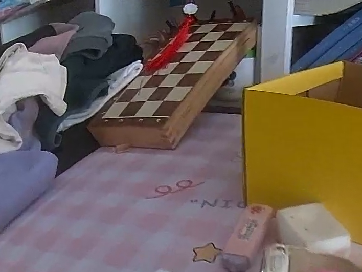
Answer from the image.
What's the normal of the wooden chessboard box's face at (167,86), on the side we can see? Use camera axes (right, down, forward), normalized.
(-0.35, -0.70, -0.62)

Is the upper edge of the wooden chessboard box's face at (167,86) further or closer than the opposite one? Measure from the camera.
Further

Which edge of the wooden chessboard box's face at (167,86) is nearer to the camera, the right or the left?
The right edge

